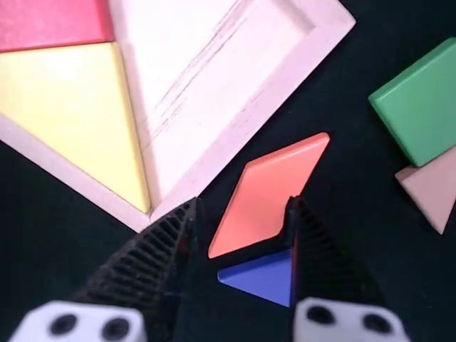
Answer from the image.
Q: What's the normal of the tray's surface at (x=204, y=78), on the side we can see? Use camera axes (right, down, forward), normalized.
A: [0.01, 0.38, -0.92]
